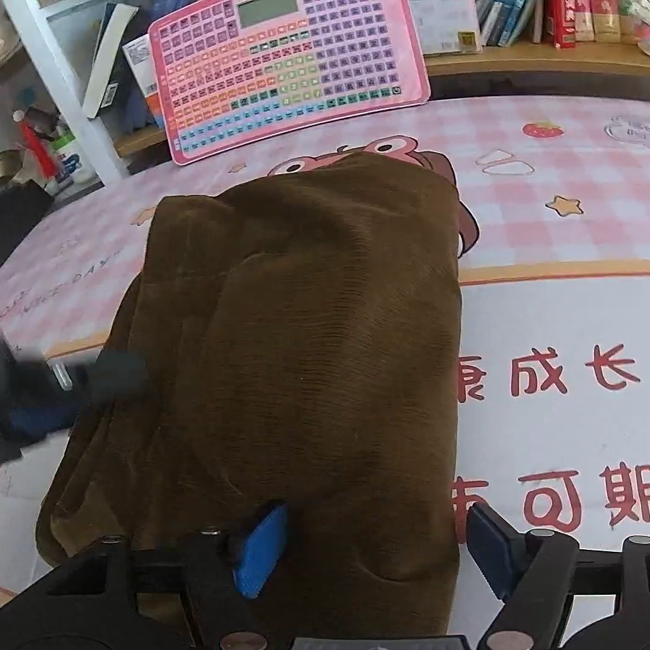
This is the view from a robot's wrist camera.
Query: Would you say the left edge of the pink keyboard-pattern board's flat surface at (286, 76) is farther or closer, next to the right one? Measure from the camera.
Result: Farther
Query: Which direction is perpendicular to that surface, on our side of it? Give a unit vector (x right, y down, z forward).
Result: [-0.19, 0.34, -0.92]
